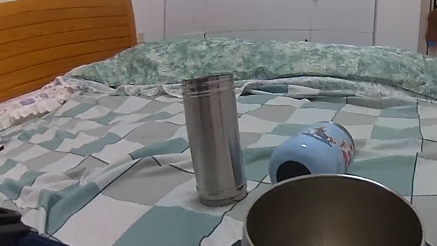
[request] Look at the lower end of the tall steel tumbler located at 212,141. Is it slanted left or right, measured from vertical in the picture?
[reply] right
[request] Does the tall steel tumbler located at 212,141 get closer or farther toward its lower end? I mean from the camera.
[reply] farther
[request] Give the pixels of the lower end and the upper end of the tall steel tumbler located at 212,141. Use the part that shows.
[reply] 224,205 and 204,76
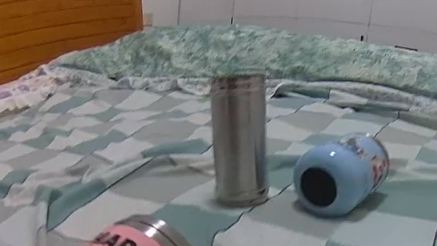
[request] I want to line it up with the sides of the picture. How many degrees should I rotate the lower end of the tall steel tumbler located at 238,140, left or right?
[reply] turn it left by 2 degrees
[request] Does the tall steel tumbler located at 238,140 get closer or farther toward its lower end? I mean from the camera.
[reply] farther
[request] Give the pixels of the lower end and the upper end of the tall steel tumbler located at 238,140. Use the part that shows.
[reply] 242,206 and 236,74
